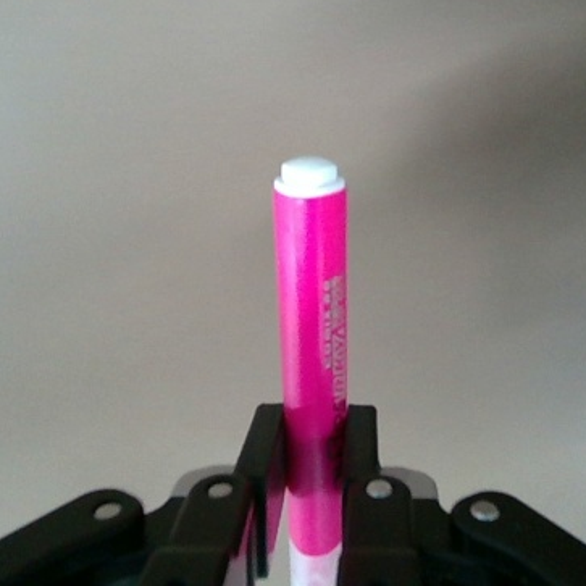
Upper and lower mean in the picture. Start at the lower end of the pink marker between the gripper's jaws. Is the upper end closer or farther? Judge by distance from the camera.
Closer.
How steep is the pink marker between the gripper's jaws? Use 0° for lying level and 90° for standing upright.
15 degrees.
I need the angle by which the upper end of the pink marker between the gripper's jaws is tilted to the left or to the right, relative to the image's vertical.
1 degree left.
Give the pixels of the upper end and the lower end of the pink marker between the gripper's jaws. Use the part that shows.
(x=310, y=157) and (x=317, y=585)
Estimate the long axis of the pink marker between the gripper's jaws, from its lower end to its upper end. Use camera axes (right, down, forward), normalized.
[-0.03, -0.92, -0.38]
